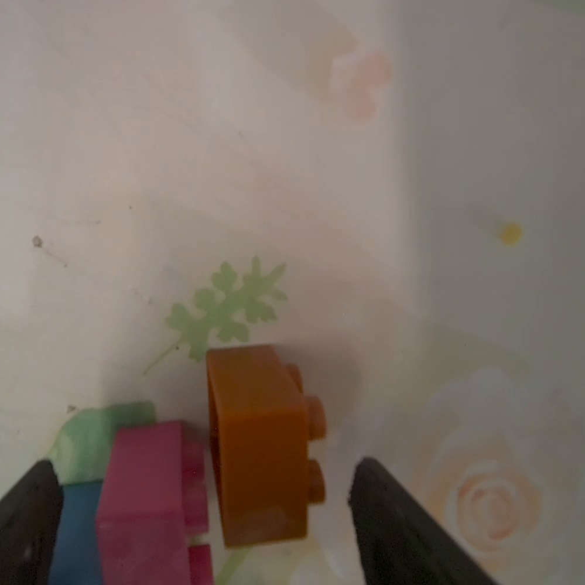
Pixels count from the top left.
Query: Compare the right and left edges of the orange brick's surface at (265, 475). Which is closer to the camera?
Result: left
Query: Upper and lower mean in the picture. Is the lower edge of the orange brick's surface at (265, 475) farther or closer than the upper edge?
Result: farther
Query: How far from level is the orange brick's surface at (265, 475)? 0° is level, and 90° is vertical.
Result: 3°
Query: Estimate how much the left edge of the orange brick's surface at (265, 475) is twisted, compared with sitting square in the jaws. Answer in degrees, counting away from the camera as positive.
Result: -2
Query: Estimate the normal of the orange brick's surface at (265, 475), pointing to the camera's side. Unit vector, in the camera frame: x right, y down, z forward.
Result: [0.24, 0.25, -0.94]
